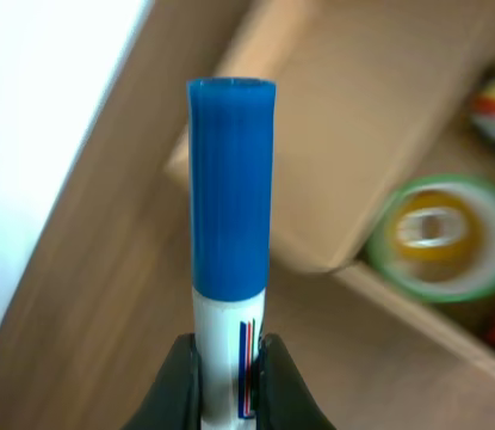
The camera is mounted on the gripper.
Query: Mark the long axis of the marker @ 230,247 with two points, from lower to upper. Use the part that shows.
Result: 228,428 and 233,78
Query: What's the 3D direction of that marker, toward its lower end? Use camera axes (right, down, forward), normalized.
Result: x=-0.03, y=0.95, z=0.32
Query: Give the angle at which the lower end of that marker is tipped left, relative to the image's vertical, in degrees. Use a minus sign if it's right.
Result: 1
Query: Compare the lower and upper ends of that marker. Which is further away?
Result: Lower.
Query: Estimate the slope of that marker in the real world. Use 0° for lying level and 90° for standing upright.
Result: 20°.
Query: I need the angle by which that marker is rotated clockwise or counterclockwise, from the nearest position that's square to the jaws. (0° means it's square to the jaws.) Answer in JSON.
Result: {"direction": "none", "degrees": 0}
